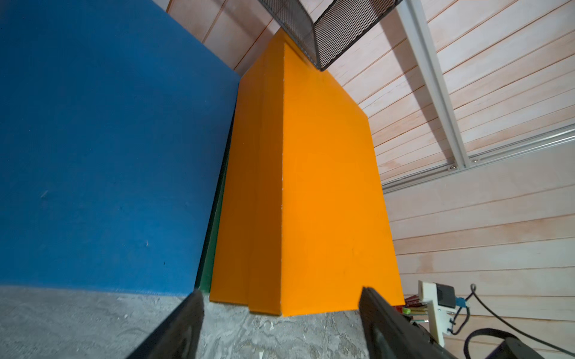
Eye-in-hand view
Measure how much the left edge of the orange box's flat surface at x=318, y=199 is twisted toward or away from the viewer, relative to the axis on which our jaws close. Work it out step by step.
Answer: Normal (right, down, forward): (0.70, -0.32, -0.64)
Line between the fingertips: (1.00, 0.00, 0.02)
Result: Toward by 43 degrees
